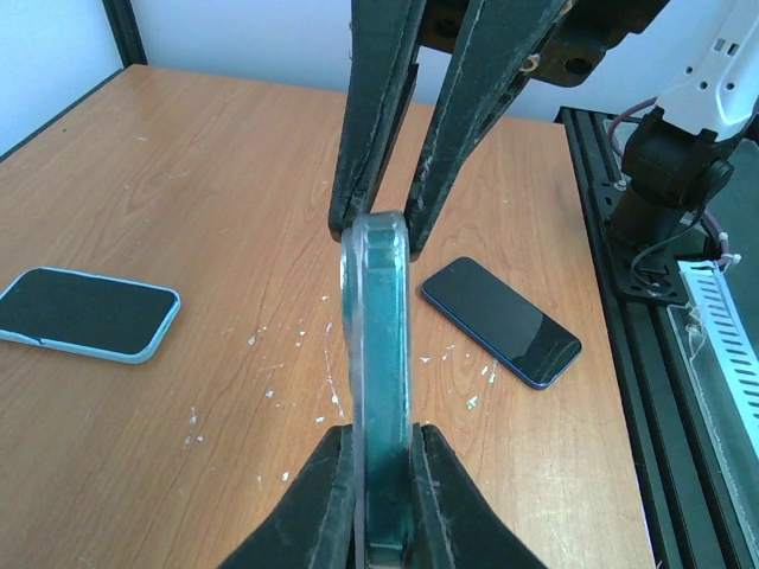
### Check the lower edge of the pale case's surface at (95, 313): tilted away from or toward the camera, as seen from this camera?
Toward

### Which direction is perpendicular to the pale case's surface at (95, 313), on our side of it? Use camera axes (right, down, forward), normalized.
x=0.07, y=-0.66, z=-0.74

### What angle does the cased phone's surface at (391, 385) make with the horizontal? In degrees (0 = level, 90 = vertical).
35°

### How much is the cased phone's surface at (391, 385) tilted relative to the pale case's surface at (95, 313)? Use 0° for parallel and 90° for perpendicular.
34°

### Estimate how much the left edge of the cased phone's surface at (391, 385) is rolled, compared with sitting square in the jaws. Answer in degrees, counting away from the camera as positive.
-2

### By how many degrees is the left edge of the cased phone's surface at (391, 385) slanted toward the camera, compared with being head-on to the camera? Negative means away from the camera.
3

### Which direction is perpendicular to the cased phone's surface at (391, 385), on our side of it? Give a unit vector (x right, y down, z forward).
x=0.03, y=-0.13, z=-0.99

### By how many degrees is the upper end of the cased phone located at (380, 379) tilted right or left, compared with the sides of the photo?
Left by 1°

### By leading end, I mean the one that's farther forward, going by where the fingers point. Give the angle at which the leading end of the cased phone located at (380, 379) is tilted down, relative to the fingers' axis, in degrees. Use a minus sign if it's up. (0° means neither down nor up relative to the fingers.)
-57

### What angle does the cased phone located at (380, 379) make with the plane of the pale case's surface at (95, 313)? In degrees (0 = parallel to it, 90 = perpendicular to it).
33°

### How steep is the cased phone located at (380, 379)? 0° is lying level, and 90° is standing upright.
34°

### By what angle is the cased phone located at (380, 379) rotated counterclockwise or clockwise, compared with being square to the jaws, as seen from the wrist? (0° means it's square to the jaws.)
Counterclockwise by 1°

